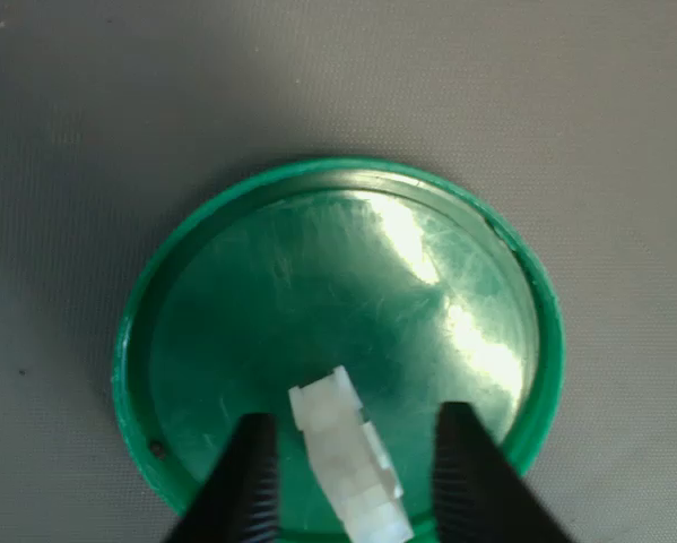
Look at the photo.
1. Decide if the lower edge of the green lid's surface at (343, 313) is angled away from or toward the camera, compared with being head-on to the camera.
Away
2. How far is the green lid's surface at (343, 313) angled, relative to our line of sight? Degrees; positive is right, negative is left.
6
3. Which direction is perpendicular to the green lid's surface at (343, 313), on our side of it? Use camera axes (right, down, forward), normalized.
[0.10, 0.33, -0.94]
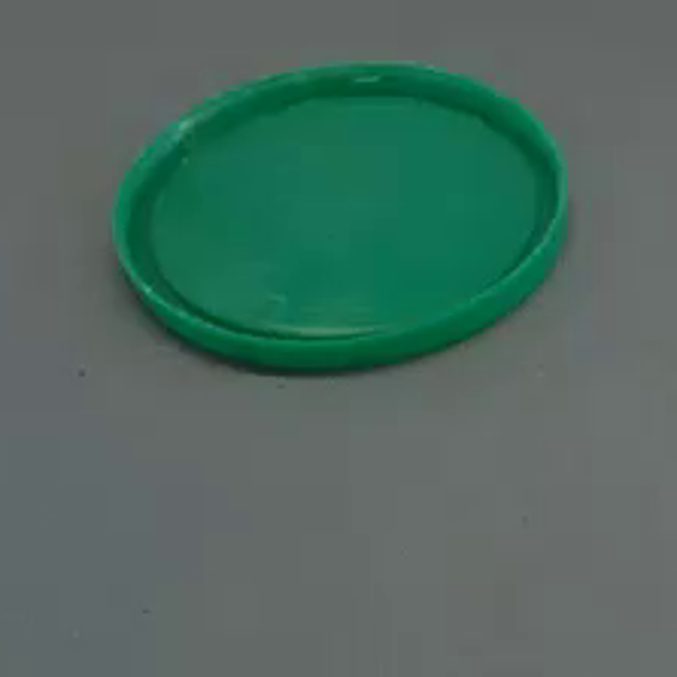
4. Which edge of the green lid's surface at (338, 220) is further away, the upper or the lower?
Upper
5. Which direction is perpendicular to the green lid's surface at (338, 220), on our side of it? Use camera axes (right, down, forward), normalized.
[-0.18, -0.73, -0.66]
